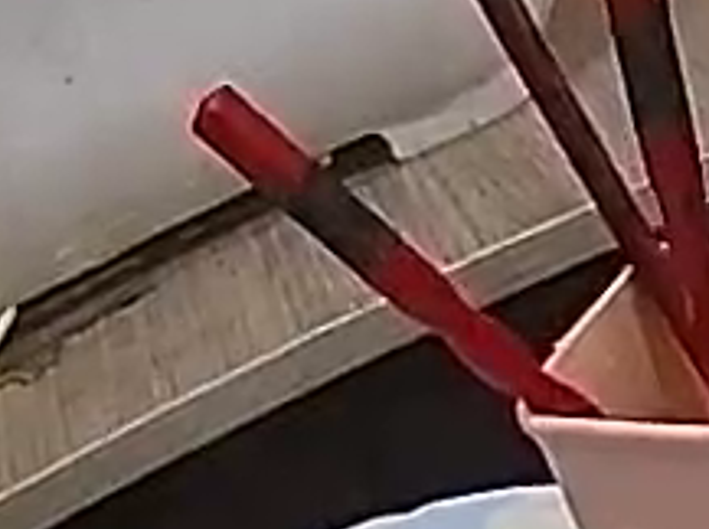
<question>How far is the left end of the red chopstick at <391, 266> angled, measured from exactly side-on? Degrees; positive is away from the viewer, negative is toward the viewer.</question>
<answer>-18</answer>
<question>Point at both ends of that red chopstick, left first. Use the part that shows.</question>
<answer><199, 95> and <588, 435></answer>
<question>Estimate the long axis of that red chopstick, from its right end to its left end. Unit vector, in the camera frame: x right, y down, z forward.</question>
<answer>(-0.74, -0.61, -0.28)</answer>
